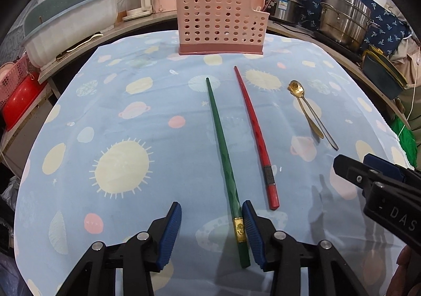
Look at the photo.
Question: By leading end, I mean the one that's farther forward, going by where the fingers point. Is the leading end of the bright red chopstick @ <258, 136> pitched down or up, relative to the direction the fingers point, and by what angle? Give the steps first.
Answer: Ends: upper <234, 66>; lower <275, 209>
Axis, lower to upper (right, down, forward): x=-0.04, y=-0.80, z=0.59
Fingers: x=-0.01, y=-0.18, z=0.98
Result: Up by 43°.

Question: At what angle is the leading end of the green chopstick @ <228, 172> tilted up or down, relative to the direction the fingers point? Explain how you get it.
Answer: Ends: upper <206, 77>; lower <245, 267>
Axis, lower to upper (right, down, forward): x=-0.13, y=-0.80, z=0.59
Fingers: x=-0.01, y=-0.18, z=0.98
Result: Up by 43°.

